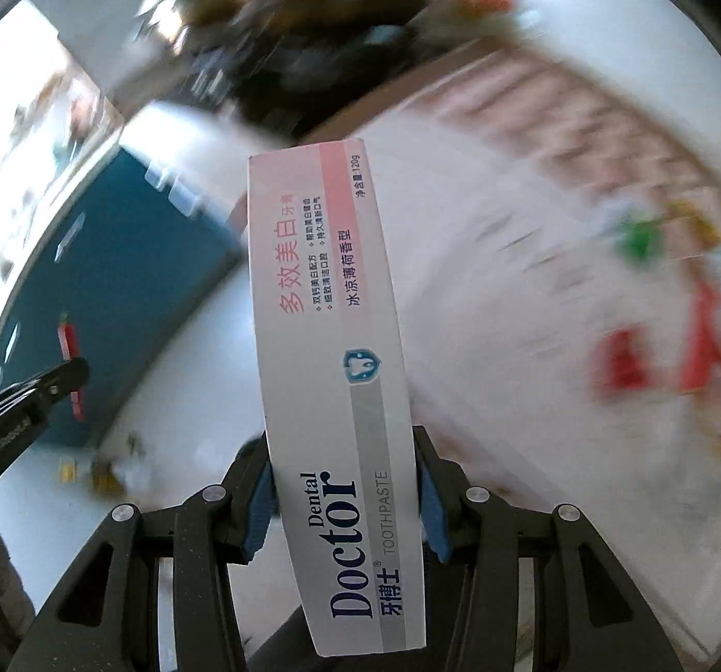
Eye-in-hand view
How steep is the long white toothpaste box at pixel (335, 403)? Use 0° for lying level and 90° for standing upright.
13°
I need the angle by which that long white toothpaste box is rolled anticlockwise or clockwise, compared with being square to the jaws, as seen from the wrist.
7° anticlockwise
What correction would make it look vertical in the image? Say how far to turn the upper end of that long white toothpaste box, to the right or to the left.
turn it 7° to the right
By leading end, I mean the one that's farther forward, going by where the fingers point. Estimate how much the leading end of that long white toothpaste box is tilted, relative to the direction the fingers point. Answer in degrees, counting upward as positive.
70
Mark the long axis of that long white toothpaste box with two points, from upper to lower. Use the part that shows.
(307, 143) and (370, 656)
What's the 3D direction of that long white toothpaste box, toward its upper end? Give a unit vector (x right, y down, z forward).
x=-0.12, y=-0.98, z=0.12
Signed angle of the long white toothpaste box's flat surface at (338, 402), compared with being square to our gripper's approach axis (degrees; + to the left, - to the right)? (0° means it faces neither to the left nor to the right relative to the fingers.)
3
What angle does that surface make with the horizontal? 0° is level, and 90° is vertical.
16°
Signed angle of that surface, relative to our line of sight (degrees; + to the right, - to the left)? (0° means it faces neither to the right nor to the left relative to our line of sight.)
-4
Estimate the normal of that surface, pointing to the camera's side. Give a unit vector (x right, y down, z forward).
x=0.00, y=-0.12, z=-0.99
